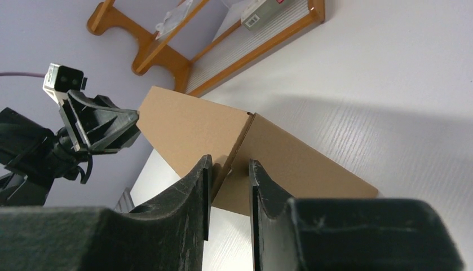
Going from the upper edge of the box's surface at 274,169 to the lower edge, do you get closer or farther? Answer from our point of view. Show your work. Normal (right, down, forward): (0.52, 0.12, -0.85)
Result: farther
